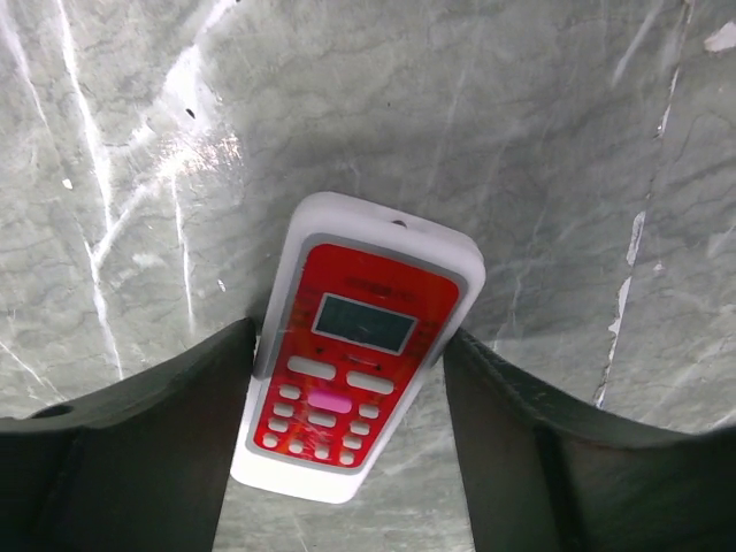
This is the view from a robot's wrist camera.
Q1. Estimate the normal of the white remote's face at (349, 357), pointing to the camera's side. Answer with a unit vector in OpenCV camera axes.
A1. x=-0.03, y=0.59, z=-0.81

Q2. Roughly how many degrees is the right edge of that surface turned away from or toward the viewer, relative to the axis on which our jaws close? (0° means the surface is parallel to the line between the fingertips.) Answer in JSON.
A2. {"direction": "toward", "degrees": 1}

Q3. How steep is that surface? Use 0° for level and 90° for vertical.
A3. 0°

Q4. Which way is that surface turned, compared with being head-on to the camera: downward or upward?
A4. down

